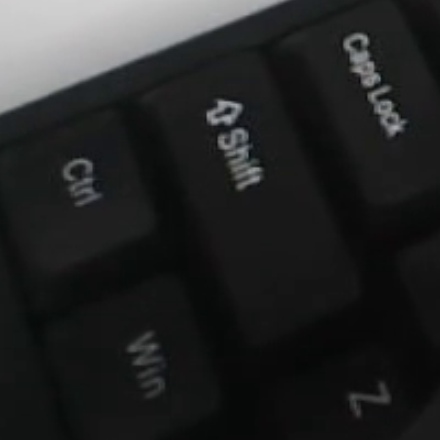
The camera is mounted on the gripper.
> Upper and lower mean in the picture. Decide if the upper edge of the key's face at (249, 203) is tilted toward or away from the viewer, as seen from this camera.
Away.
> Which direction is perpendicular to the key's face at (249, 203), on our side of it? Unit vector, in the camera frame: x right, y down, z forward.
(-0.26, -0.32, -0.91)
